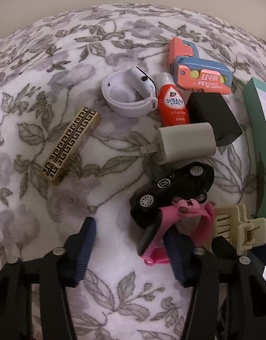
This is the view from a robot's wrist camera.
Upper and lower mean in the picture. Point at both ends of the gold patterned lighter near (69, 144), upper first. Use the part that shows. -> (93, 108) and (48, 181)
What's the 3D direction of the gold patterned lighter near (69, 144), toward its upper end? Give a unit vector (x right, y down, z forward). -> x=0.47, y=-0.86, z=0.18
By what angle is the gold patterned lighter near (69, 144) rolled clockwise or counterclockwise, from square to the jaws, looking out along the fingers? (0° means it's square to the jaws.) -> clockwise by 30 degrees
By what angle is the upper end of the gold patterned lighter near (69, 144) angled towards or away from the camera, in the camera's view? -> away by 7 degrees
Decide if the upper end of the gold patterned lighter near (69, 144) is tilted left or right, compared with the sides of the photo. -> right
